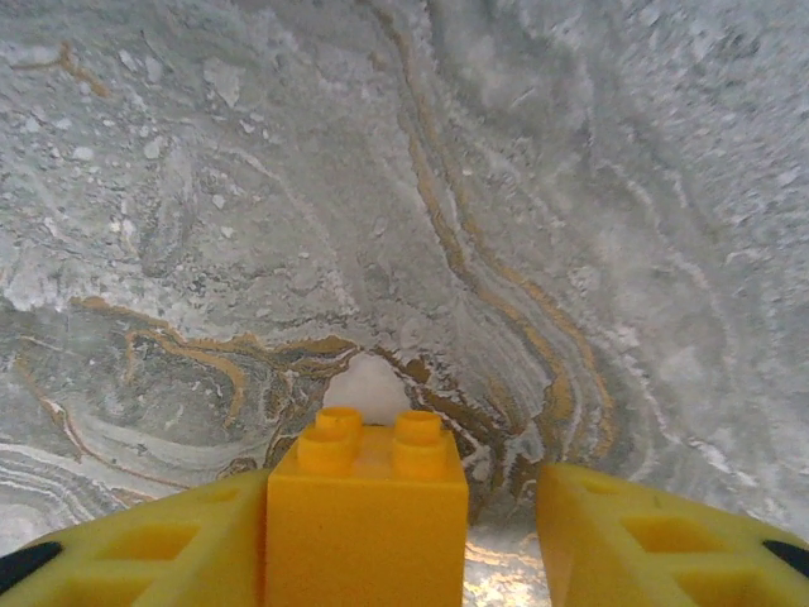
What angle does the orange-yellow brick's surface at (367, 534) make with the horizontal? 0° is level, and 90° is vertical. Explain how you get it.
Normal (right, down, forward): (-0.05, 0.06, -1.00)
Up: (-0.01, 0.03, -1.00)
Result: 3°
